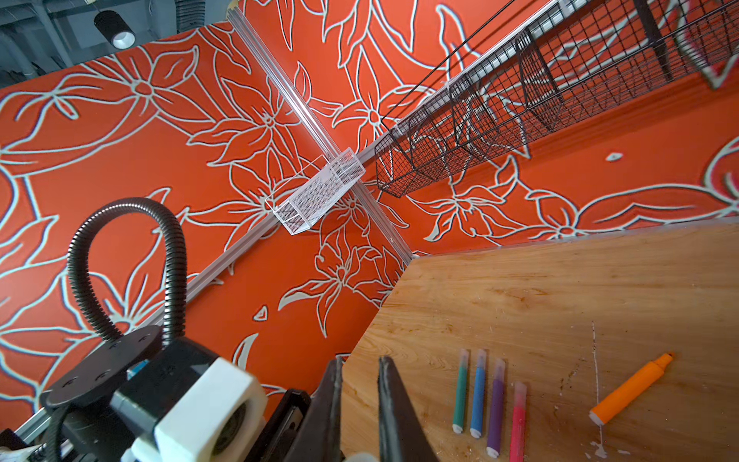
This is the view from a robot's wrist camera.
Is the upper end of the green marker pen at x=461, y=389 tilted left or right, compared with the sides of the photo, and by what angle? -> right by 5°
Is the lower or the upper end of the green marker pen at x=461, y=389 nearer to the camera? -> lower
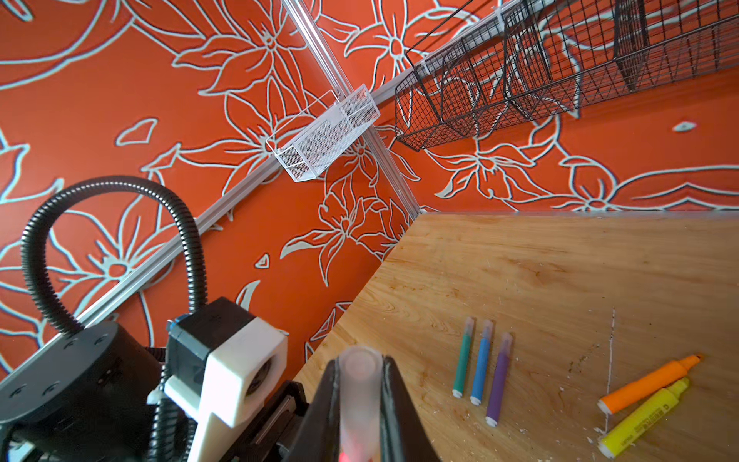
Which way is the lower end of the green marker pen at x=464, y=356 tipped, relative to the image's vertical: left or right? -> left
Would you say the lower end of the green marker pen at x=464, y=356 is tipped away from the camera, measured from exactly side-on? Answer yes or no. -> no
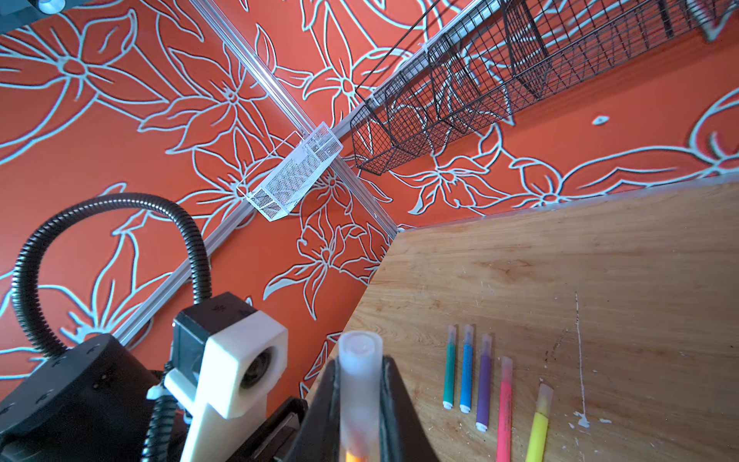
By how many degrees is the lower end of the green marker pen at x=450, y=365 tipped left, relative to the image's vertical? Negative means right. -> 3
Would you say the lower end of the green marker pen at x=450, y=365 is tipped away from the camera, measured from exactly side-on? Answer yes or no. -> no
